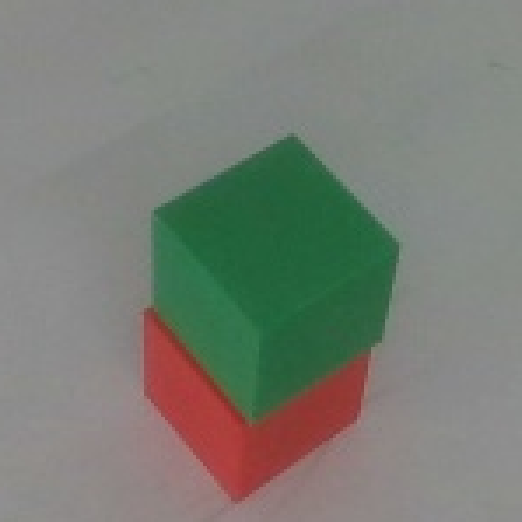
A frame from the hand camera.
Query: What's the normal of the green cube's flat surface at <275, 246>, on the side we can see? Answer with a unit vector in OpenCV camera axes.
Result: x=0.06, y=-0.54, z=-0.84
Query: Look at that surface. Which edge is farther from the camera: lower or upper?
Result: upper
